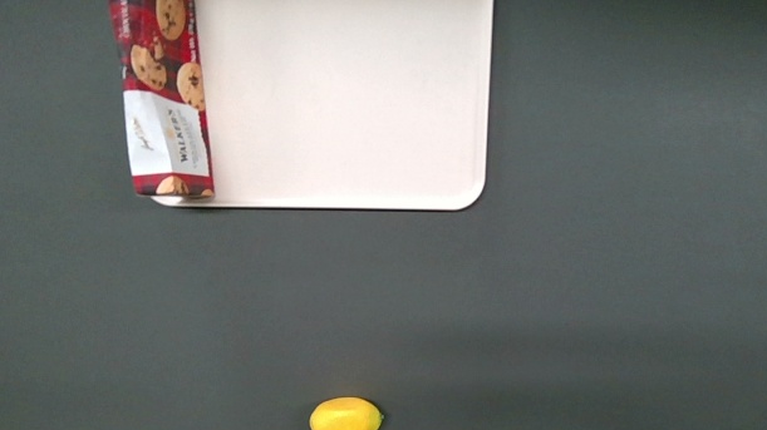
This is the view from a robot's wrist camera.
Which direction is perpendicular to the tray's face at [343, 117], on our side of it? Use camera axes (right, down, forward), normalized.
(-0.05, 0.04, -1.00)
